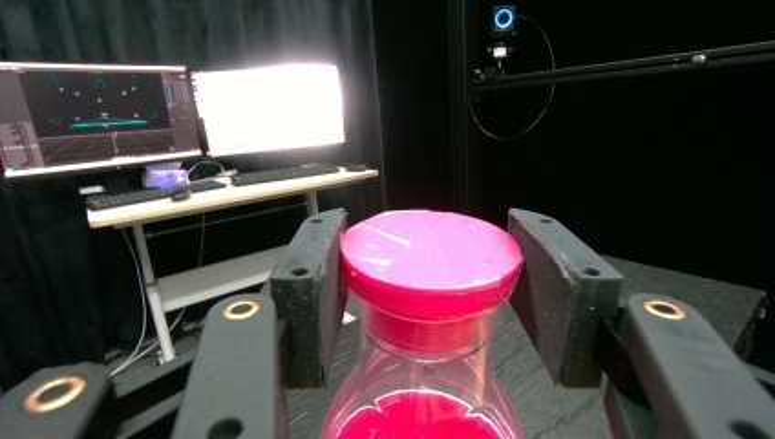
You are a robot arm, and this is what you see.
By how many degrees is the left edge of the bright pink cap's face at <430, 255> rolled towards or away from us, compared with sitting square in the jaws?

0°

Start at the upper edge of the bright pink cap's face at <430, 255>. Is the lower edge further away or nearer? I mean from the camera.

nearer

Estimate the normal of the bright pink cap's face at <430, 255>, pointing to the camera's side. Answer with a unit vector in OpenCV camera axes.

[0.00, -0.93, -0.36]

